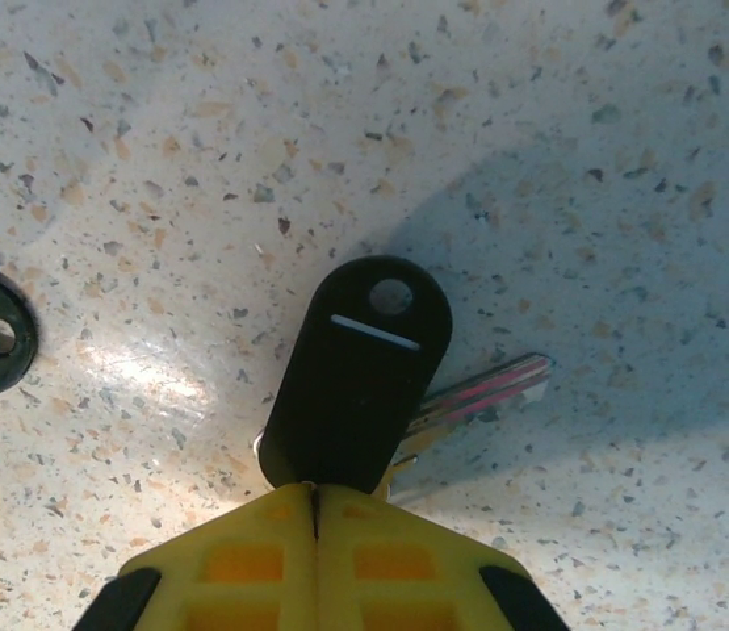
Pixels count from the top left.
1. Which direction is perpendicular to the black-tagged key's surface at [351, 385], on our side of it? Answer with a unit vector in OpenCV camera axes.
x=-0.04, y=0.27, z=-0.96
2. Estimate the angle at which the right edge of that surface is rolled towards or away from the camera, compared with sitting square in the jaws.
8 degrees towards
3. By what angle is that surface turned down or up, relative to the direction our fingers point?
10 degrees up
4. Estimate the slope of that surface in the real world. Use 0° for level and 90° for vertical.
5 degrees
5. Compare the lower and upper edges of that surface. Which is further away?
Lower
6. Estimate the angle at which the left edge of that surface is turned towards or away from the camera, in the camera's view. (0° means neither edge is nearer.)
4 degrees away
